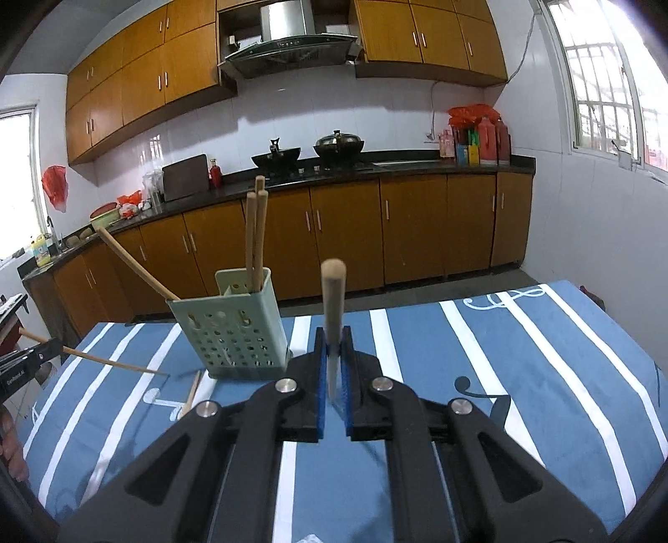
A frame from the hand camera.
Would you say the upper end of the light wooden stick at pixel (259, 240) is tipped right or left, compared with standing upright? Right
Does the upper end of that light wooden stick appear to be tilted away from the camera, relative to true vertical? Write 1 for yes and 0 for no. 0
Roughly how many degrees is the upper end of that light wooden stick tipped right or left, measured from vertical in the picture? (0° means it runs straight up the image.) Right by 3 degrees
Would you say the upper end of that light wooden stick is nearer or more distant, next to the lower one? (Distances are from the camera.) Nearer
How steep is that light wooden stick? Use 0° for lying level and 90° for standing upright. 62 degrees
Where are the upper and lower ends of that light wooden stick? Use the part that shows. (263, 189) and (257, 291)
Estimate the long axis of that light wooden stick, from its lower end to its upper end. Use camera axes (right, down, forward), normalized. [0.24, -0.67, -0.71]
